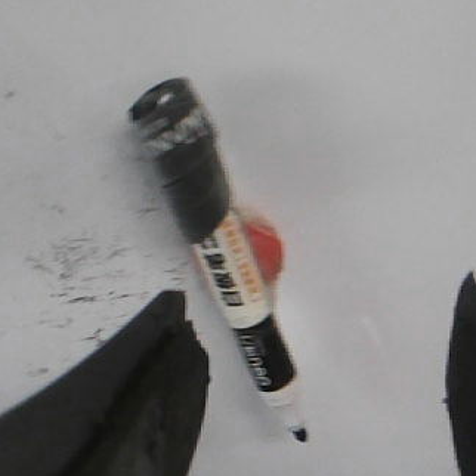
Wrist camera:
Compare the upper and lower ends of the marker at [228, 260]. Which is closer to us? Upper.
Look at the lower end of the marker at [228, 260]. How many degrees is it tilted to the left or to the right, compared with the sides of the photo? Right by 22 deg.
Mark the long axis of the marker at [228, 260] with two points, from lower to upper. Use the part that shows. [302, 442] and [155, 84]
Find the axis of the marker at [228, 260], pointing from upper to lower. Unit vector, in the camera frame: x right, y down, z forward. x=0.33, y=0.82, z=0.47
